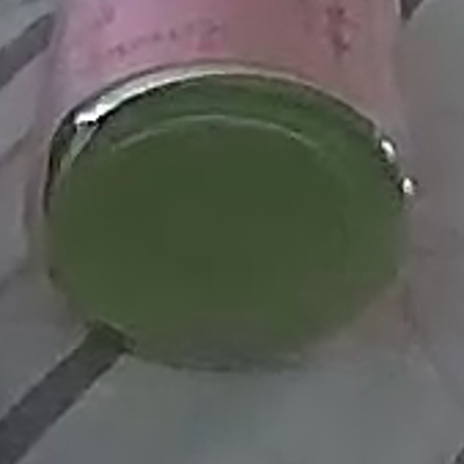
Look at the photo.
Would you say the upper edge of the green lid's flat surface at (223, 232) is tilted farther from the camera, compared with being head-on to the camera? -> No.
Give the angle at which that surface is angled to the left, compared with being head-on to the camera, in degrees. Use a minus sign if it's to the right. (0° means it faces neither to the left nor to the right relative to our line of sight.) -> 1
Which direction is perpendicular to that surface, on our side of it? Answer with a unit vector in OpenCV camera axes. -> x=0.00, y=0.65, z=-0.76
